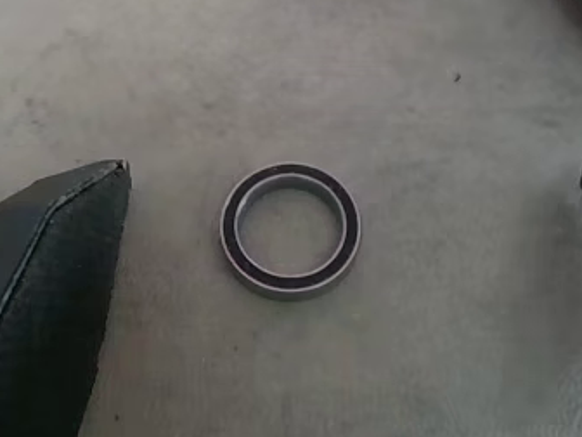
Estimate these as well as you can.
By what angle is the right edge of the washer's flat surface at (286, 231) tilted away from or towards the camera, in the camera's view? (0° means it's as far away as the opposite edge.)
away by 1°
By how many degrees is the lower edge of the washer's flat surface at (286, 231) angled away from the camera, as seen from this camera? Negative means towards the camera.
-25
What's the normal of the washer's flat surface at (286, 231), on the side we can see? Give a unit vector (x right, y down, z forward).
[0.03, -0.43, -0.90]
